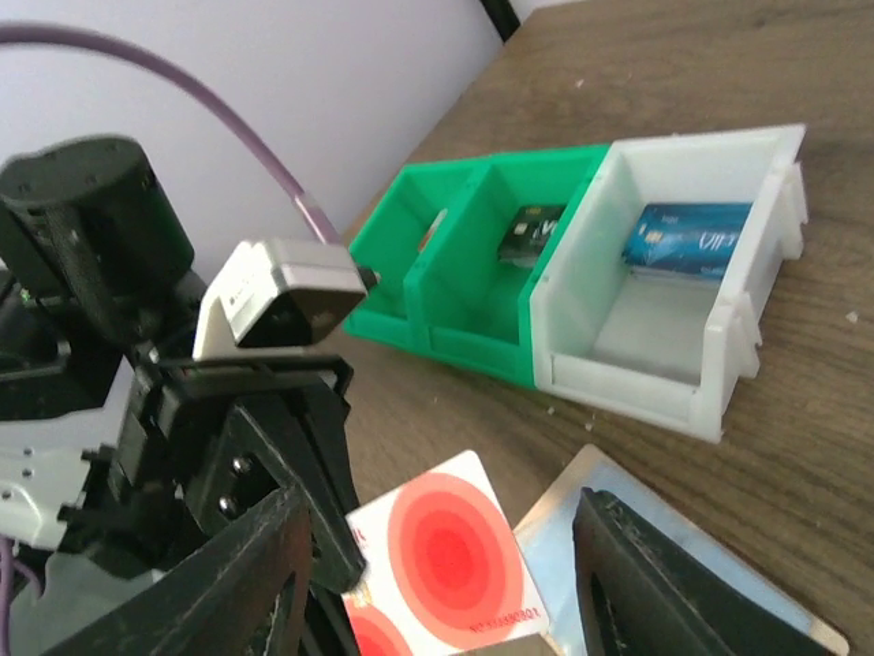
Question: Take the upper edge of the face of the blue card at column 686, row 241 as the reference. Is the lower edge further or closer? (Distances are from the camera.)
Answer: Closer.

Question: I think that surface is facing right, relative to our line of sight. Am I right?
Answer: Nope.

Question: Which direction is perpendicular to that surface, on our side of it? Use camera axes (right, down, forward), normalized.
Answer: (-0.56, -0.53, -0.63)

